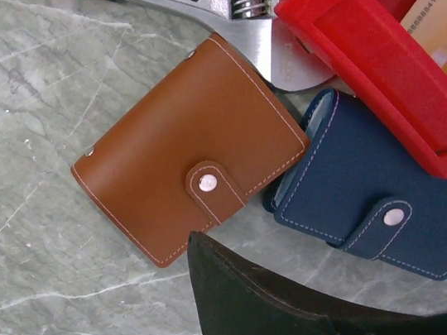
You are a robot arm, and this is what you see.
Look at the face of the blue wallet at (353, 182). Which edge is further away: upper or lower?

the lower edge

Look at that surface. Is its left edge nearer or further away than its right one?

nearer

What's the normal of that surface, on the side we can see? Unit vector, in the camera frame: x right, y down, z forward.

(0.26, 0.14, -0.95)

